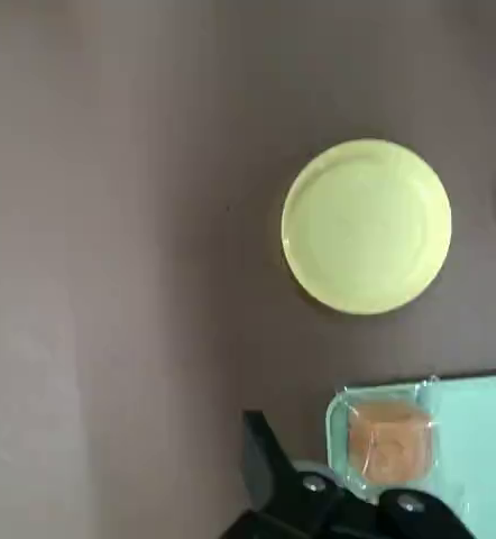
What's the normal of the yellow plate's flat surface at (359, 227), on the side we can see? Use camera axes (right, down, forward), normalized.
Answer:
x=0.24, y=0.04, z=-0.97
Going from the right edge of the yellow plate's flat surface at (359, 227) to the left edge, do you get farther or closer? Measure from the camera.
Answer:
Closer.
